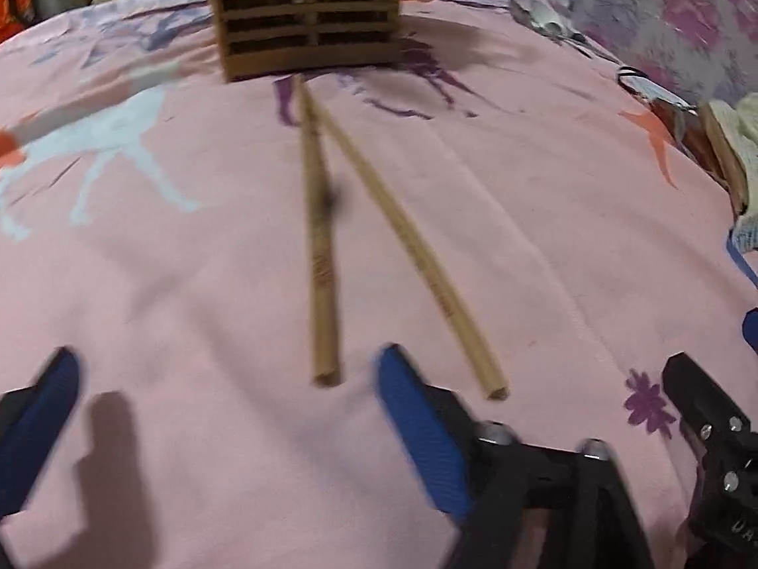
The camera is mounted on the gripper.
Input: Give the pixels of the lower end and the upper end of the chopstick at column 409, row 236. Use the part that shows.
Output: column 501, row 400 and column 296, row 83
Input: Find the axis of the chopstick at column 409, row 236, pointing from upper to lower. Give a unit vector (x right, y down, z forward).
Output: x=0.38, y=0.74, z=-0.56
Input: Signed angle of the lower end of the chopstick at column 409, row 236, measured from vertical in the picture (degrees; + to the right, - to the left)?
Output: 33
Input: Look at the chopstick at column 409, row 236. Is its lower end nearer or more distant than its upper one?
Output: nearer
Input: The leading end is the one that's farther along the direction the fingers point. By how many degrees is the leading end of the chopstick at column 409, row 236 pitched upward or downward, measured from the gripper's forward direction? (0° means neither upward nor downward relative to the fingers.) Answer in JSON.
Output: {"direction": "up", "degrees": 27}
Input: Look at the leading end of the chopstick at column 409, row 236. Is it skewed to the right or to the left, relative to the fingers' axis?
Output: left
